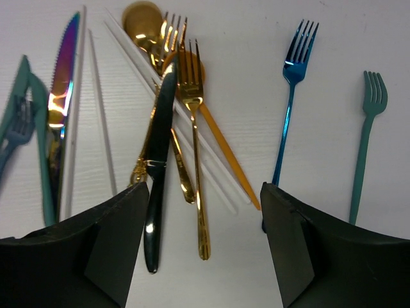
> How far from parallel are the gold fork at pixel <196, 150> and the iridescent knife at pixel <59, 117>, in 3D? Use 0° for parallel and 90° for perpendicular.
11 degrees
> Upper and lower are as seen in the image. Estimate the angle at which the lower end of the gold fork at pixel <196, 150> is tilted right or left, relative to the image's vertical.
right by 5 degrees
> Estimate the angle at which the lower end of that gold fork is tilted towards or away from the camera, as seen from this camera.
away by 6 degrees
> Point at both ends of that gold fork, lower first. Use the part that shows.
<205, 259> and <186, 40>
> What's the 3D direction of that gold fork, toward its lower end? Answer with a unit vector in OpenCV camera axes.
(0.08, 0.99, 0.10)
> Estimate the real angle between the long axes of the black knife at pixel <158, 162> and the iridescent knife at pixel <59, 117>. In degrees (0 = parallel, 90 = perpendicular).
4 degrees
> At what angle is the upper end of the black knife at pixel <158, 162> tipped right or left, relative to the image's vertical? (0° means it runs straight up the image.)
right by 5 degrees
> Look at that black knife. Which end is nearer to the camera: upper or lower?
upper
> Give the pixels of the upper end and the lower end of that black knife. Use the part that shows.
<168, 55> and <149, 272>
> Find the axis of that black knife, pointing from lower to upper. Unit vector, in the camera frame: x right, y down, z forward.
(0.10, -0.99, -0.07)
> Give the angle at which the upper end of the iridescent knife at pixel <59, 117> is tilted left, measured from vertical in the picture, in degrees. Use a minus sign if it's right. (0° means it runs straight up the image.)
-5
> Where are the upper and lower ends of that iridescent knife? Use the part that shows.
<70, 8> and <51, 221>
